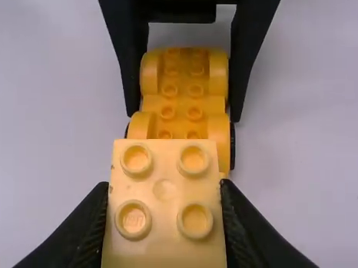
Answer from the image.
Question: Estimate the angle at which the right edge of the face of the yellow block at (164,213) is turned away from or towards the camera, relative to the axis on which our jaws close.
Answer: 0 degrees

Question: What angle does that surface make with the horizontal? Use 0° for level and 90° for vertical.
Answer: 11 degrees

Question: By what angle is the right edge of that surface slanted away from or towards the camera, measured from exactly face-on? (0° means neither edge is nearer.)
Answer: 0 degrees

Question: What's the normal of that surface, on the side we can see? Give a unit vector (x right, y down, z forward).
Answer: x=0.04, y=-0.35, z=-0.94

